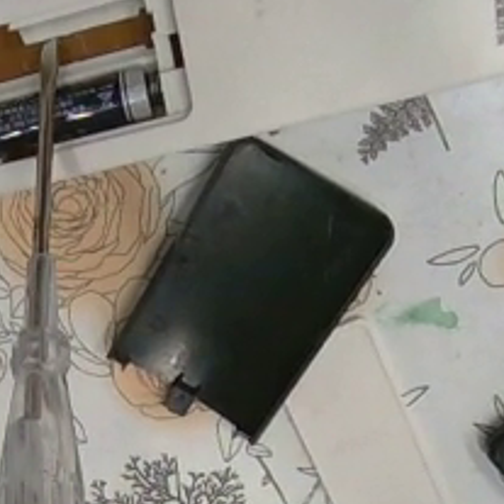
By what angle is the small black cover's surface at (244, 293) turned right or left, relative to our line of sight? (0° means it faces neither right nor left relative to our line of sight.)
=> left by 6°
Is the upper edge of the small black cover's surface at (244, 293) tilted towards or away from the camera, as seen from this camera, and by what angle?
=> towards the camera by 17°
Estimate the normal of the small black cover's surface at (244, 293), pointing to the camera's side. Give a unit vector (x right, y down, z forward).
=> (-0.09, 0.24, -0.97)
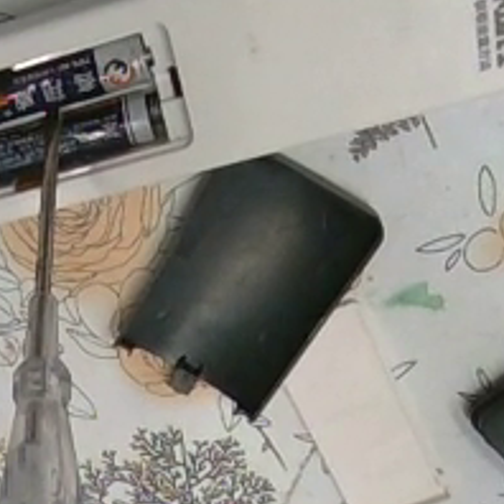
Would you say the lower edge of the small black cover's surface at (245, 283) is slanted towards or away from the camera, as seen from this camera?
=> away from the camera
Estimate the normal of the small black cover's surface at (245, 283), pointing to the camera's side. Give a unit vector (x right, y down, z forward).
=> (-0.11, 0.41, -0.91)
